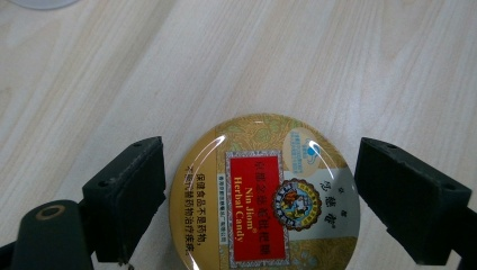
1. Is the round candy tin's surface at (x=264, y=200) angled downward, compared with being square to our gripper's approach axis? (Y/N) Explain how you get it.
Normal (right, down, forward): x=0.03, y=-0.20, z=-0.98
Fingers: x=0.00, y=-0.30, z=0.95
Result: N
